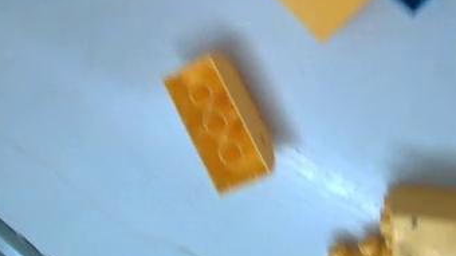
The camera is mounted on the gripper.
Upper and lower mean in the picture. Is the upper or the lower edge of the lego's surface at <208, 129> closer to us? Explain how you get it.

Normal (right, down, forward): (-0.37, 0.30, -0.88)
Result: the upper edge

